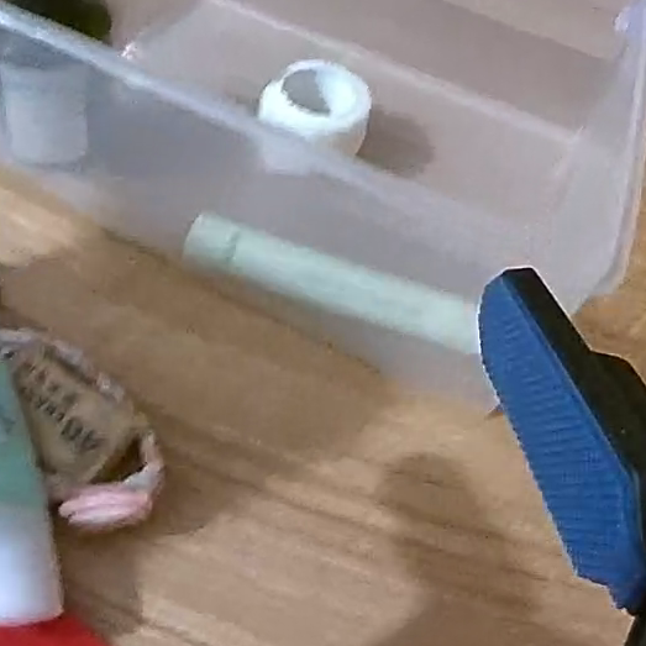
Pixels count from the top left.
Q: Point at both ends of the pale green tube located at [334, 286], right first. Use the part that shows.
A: [485, 334] and [185, 235]
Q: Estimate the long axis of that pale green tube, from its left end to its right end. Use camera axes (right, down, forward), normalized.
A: (0.90, 0.33, -0.28)
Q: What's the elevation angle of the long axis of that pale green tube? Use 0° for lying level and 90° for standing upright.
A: 11 deg.
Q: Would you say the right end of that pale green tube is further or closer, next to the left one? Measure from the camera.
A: Closer.
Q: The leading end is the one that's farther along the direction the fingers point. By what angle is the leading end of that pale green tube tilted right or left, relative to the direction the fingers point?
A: Left by 59 deg.
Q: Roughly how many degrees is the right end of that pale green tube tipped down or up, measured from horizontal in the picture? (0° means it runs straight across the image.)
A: Down by 18 deg.
